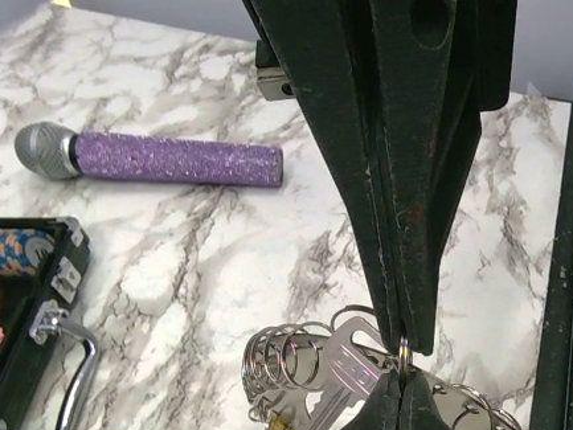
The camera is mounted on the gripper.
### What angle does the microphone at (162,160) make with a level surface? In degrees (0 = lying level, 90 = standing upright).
3°

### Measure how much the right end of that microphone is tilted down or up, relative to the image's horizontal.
4° down

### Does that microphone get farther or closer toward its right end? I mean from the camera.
closer

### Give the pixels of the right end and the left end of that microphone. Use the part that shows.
(282,170) and (15,149)

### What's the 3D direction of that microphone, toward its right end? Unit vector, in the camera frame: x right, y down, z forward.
x=0.99, y=0.05, z=-0.16

